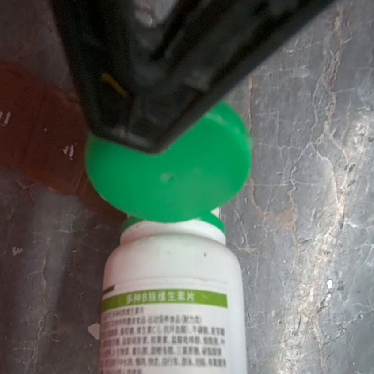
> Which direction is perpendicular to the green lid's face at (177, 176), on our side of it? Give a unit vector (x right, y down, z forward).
(0.03, 0.75, -0.66)
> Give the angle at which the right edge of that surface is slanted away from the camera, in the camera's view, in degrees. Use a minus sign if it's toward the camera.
1
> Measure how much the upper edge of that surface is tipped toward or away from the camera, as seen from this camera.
Toward the camera by 46°
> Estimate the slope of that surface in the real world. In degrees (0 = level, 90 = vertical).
52°
